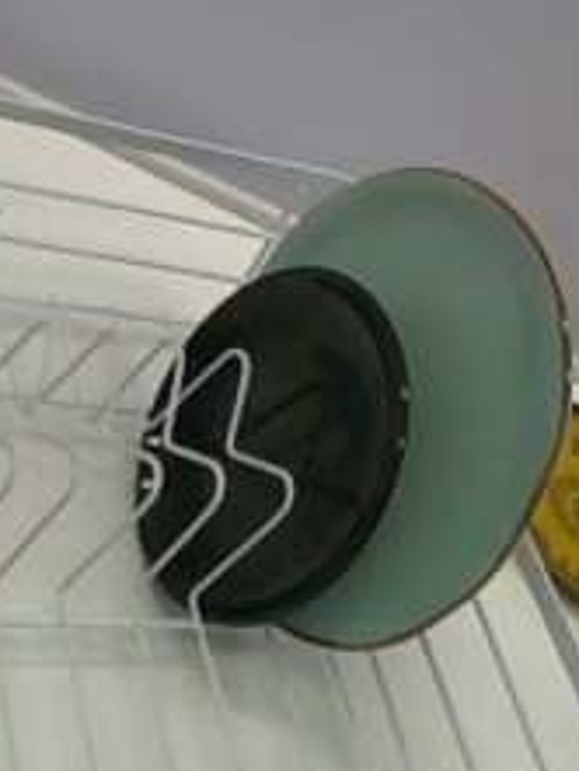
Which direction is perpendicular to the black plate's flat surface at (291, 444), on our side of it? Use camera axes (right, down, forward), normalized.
(-0.65, -0.15, -0.74)

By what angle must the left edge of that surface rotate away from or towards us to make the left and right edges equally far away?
turn it towards us by 41 deg

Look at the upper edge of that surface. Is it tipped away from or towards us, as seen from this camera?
away

